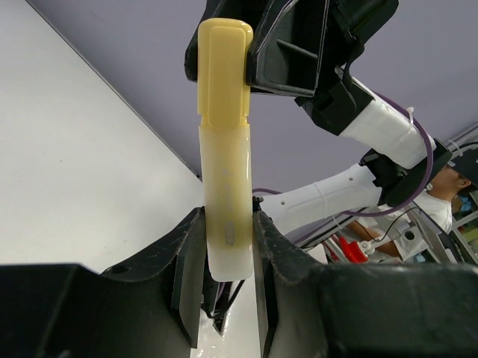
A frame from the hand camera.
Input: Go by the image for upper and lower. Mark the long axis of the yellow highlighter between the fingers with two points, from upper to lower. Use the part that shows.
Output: 219,18 and 231,281
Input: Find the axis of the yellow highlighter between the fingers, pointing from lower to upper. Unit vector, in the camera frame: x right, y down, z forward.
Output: (-0.03, -0.95, -0.30)
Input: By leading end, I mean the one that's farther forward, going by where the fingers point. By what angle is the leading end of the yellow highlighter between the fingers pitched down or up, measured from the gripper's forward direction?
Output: up by 58 degrees
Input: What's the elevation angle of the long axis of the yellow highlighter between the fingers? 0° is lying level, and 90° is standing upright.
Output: 38 degrees
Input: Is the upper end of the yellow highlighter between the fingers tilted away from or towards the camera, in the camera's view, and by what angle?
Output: towards by 16 degrees
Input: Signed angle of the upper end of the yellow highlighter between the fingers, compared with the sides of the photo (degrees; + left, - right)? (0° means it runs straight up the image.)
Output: 3
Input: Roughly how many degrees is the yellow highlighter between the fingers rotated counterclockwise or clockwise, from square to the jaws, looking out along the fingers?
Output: counterclockwise by 1 degree
